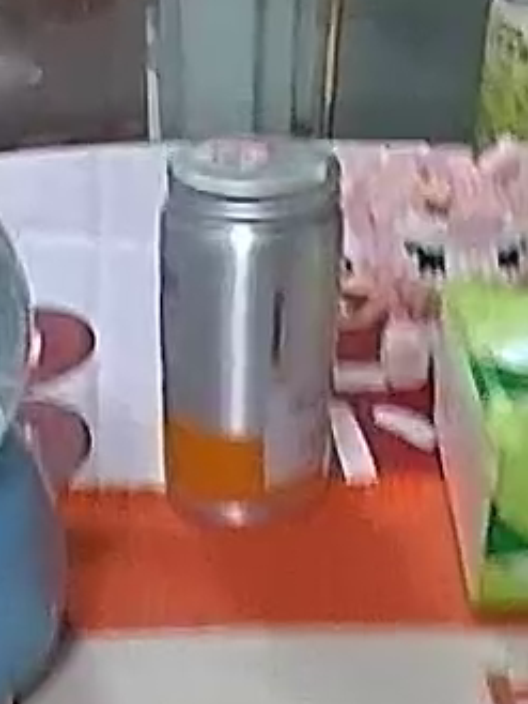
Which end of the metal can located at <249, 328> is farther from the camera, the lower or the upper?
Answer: Lower
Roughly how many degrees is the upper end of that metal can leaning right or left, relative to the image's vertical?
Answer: Right by 5 degrees
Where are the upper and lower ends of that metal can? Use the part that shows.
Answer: <266, 138> and <235, 521>
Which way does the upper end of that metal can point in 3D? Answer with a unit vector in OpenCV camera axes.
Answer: (0.07, -0.92, -0.39)
